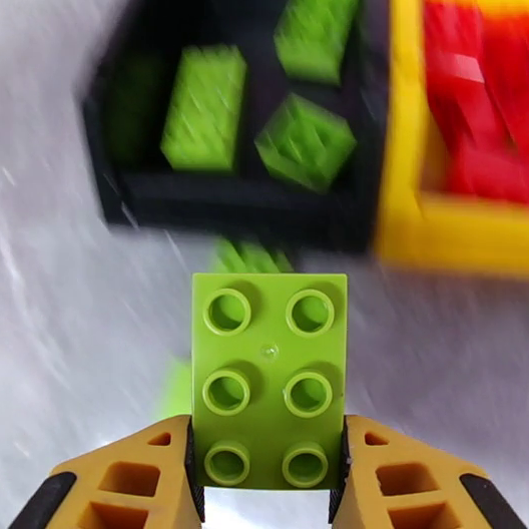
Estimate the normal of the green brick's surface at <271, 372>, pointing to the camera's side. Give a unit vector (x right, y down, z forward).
x=-0.04, y=-0.07, z=-1.00
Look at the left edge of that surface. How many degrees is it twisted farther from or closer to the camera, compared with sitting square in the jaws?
2 degrees farther
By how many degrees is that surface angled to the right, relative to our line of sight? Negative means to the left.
-1
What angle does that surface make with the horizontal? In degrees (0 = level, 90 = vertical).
10 degrees
